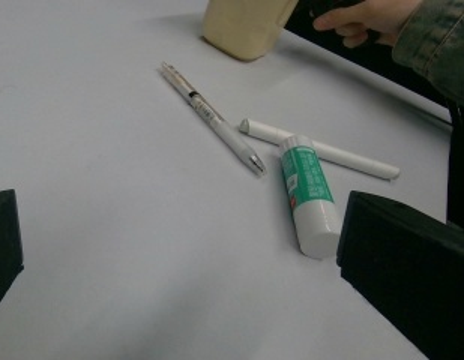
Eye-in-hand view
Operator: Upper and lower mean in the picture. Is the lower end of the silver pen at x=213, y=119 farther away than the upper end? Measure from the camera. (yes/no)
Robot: no
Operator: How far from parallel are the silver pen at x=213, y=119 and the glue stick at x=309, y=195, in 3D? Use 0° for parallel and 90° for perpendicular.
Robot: 39°
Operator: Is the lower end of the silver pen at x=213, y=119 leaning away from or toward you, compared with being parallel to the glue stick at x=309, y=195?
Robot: away from me
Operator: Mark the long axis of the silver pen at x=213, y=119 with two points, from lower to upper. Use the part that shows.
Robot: x=264, y=173 and x=162, y=64
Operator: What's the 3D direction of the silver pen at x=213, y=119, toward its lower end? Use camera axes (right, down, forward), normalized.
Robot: (0.59, 0.71, -0.39)
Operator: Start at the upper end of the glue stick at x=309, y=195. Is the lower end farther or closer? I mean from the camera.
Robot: closer
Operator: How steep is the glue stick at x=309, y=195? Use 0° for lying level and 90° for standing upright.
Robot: 2°
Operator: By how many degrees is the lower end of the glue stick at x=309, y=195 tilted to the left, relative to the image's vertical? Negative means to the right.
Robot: -14
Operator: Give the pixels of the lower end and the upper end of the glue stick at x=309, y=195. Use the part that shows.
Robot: x=325, y=258 and x=294, y=135
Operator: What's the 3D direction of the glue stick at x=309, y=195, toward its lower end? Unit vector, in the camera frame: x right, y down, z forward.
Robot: (0.02, 0.69, -0.72)
